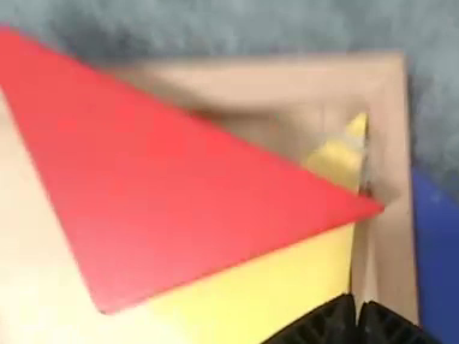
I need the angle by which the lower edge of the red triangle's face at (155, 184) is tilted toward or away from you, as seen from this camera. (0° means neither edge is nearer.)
away from me by 2°
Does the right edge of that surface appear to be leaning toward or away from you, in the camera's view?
toward me
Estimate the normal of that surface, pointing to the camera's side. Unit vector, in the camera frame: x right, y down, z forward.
x=-0.15, y=0.01, z=-0.99
